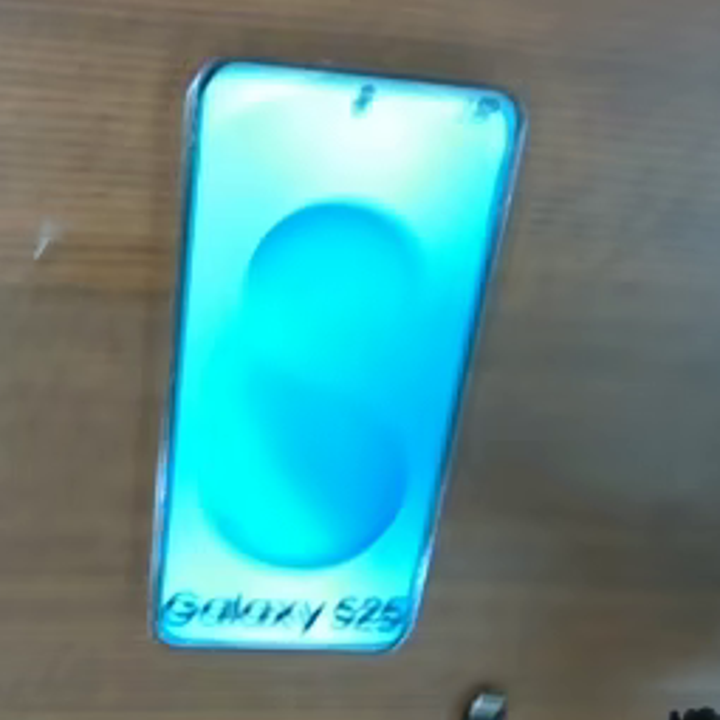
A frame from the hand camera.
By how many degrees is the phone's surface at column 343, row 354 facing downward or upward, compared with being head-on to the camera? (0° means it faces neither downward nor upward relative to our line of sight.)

downward by 19 degrees

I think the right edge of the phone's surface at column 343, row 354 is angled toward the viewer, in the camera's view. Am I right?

no

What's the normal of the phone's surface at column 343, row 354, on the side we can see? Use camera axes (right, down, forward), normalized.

[0.21, 0.33, -0.92]

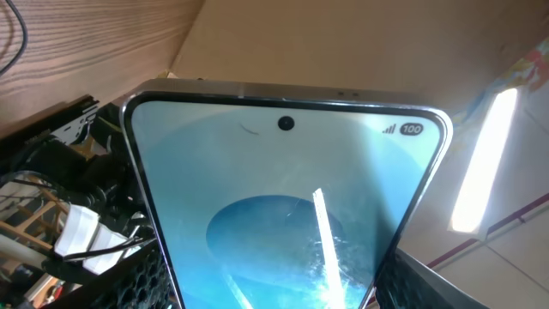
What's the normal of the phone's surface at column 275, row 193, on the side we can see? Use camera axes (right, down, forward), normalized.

[-0.02, 0.51, -0.86]

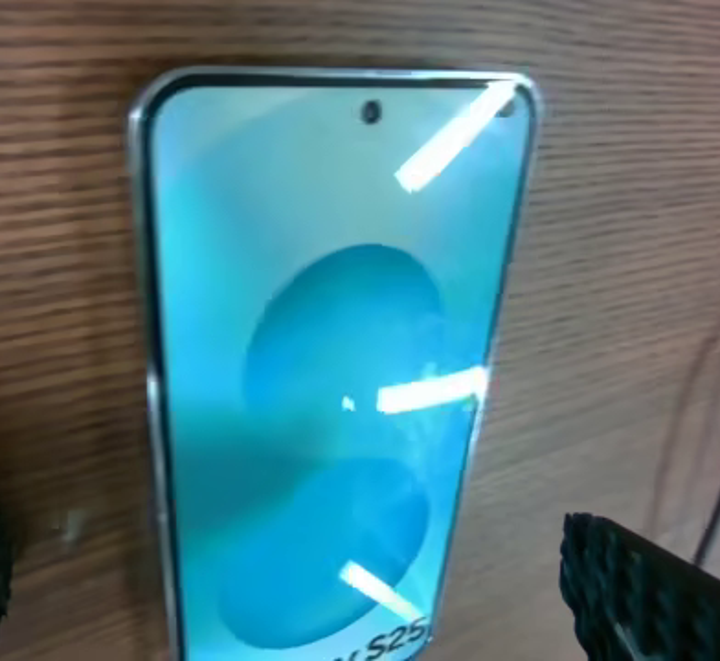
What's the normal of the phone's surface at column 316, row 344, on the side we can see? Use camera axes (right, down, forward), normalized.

[0.52, 0.39, -0.76]

